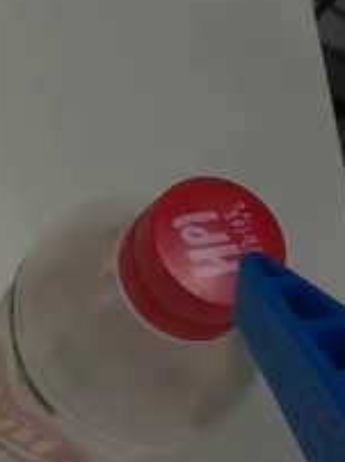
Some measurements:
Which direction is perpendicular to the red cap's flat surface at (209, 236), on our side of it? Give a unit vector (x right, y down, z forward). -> (0.29, -0.33, -0.90)
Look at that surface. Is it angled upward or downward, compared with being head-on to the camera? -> Upward
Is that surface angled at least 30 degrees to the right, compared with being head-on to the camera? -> No
